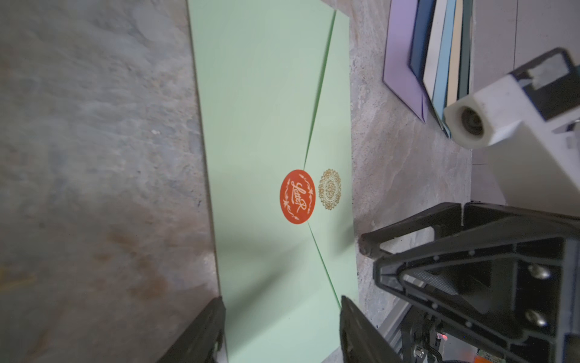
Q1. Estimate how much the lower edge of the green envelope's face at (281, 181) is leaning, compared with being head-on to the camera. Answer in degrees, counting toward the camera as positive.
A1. -3

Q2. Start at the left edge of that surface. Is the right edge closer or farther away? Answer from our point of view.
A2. Farther away.

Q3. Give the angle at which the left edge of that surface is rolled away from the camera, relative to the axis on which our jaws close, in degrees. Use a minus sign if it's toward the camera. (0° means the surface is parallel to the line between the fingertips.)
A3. -38

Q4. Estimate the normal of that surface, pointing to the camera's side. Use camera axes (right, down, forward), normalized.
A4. [0.64, 0.04, -0.77]

